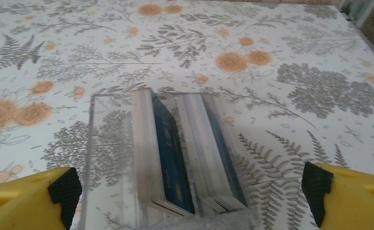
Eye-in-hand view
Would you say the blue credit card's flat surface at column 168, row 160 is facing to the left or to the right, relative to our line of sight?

to the right

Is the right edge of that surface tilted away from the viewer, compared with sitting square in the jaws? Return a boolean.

true

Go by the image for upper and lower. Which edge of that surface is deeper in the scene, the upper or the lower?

the upper edge

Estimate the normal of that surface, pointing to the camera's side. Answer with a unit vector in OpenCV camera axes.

(0.91, -0.37, -0.21)

